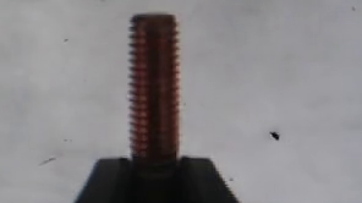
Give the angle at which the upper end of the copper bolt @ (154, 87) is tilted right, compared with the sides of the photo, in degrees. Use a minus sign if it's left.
1
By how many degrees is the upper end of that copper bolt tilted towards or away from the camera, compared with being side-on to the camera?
towards the camera by 6 degrees
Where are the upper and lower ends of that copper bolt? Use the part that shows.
(156, 13) and (153, 162)
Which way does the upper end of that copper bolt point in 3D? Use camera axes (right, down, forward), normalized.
[0.03, -0.99, -0.13]
